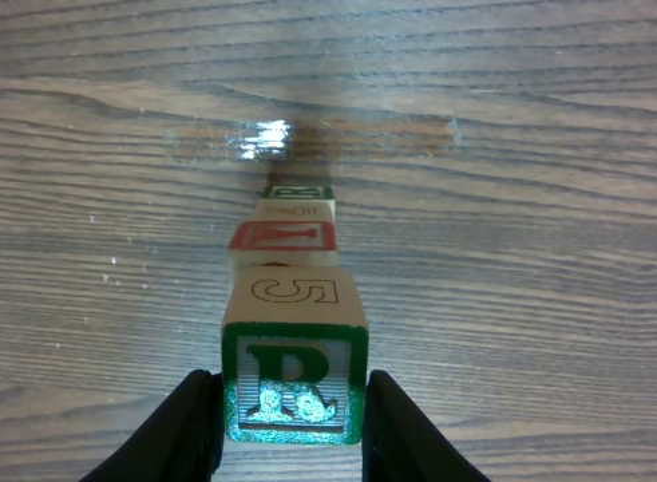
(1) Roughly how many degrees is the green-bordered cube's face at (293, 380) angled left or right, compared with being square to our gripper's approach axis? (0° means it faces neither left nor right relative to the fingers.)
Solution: 2° left.
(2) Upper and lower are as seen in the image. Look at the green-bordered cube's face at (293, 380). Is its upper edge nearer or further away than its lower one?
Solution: Nearer.
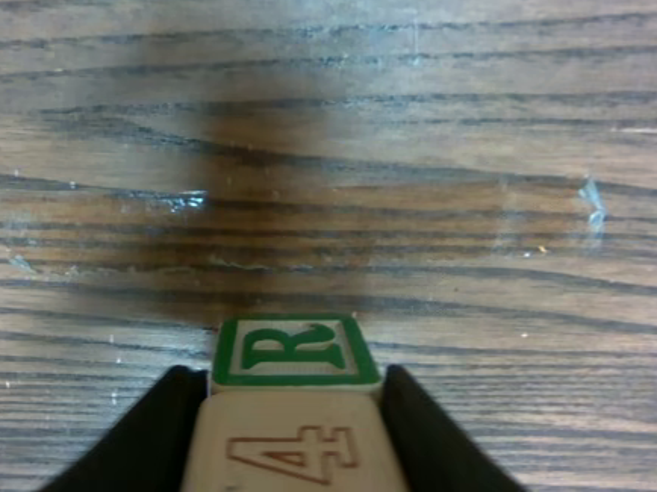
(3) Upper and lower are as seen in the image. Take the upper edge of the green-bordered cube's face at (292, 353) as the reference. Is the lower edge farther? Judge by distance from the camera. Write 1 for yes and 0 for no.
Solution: 0
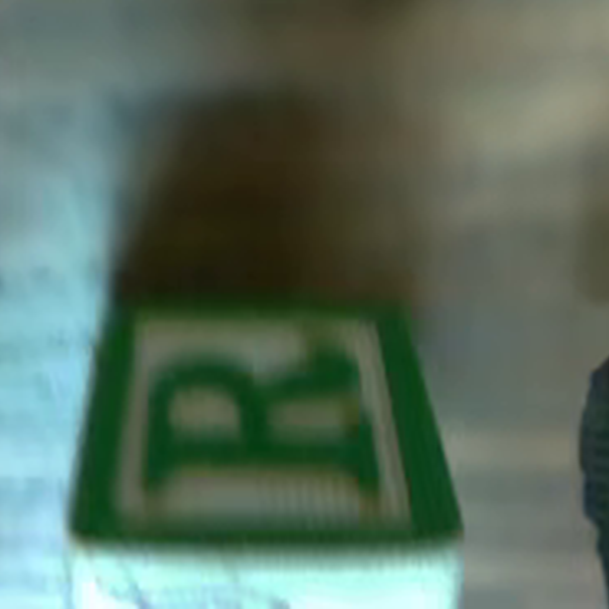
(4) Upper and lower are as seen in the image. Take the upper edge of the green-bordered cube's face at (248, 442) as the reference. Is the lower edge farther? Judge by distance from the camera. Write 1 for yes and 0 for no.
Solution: 0
